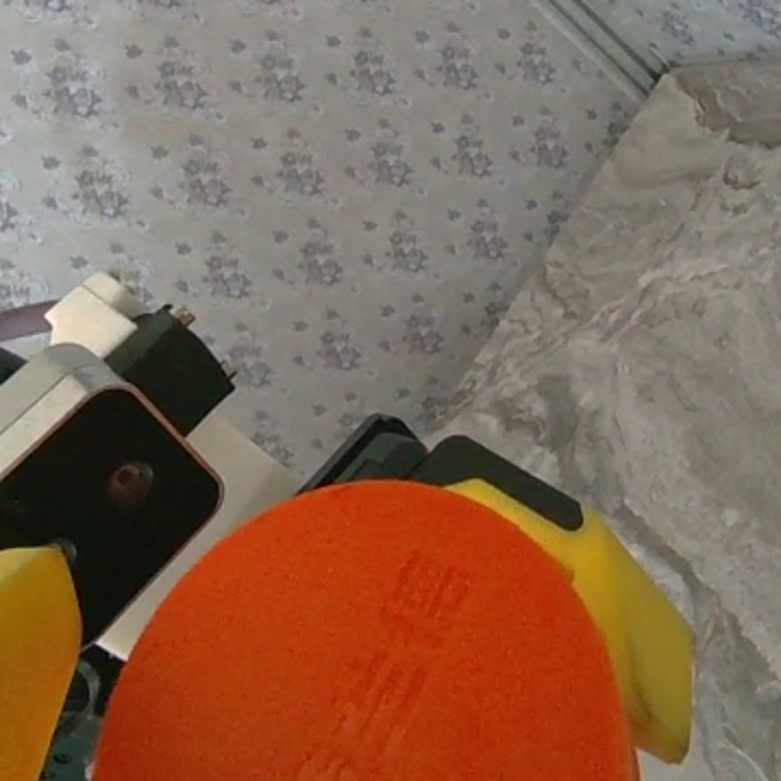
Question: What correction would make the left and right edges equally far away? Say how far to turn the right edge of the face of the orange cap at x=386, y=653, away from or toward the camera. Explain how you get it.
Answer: Normal (right, down, forward): x=-0.09, y=-0.56, z=-0.82
Result: turn it 6 degrees away from the camera

